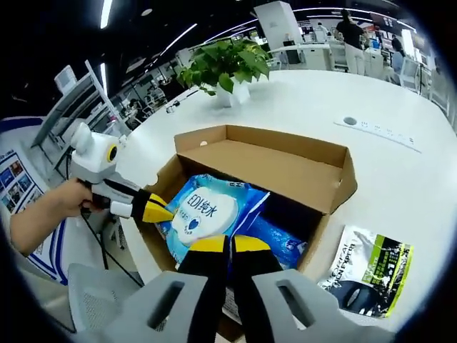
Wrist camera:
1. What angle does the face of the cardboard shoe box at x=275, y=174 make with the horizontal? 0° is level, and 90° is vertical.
29°
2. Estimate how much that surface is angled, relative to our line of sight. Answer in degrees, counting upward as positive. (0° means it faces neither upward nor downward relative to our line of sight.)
65
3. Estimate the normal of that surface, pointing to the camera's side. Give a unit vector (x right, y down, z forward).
[-0.03, -0.91, -0.42]
